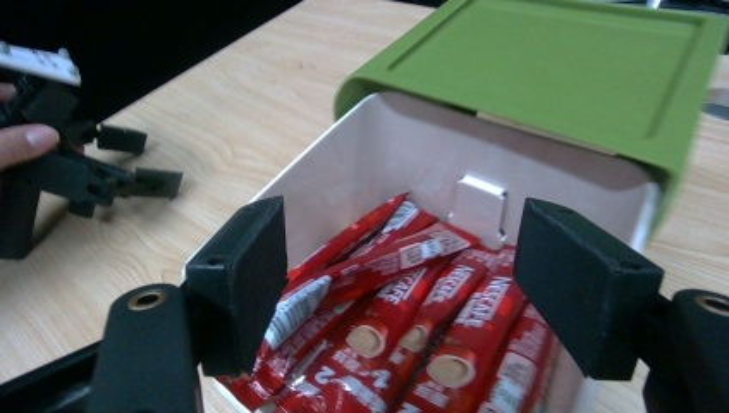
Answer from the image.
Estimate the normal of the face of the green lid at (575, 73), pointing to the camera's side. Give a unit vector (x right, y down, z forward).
(-0.12, -0.67, -0.73)
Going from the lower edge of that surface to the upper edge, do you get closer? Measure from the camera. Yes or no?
no
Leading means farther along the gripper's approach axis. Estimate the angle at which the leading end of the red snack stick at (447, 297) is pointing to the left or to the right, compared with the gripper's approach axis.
38 degrees right
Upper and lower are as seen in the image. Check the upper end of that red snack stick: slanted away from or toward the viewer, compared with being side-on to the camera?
away
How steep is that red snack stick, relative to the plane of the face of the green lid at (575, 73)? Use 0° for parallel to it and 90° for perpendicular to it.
16 degrees
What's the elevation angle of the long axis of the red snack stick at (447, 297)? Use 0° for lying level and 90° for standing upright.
17 degrees
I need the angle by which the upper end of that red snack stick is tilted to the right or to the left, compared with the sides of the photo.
37 degrees right
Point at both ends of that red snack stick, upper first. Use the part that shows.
(486, 245) and (407, 350)
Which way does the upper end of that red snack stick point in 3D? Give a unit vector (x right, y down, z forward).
(0.60, -0.44, 0.67)
